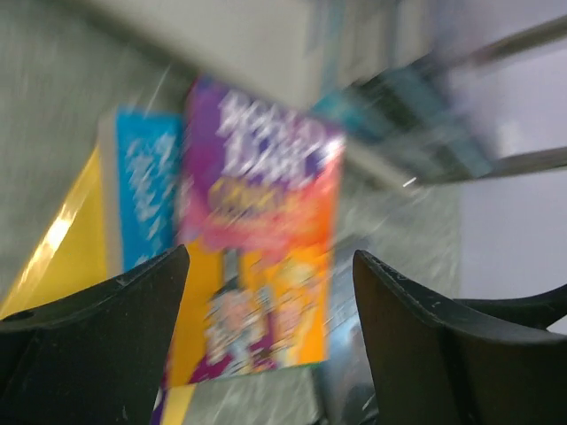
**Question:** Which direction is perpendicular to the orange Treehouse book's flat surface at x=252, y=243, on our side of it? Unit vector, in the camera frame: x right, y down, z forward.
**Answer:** [0.62, -0.06, -0.78]

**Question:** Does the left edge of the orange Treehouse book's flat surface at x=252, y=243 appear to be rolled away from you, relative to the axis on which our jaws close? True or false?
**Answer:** false

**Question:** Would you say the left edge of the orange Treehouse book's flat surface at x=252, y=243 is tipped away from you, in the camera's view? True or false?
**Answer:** false

